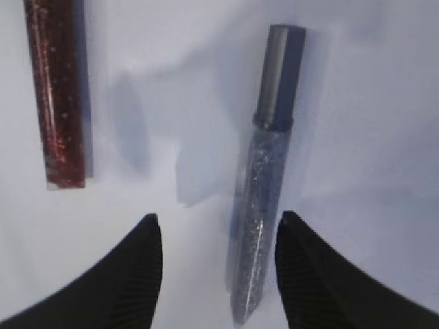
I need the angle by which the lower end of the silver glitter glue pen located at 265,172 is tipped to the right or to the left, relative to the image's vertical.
9 degrees to the left.
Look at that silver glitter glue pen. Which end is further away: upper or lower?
The lower end.
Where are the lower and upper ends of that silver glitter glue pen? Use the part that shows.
241,325 and 289,25
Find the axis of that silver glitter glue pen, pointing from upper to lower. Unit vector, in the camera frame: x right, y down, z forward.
[-0.08, 0.88, 0.47]
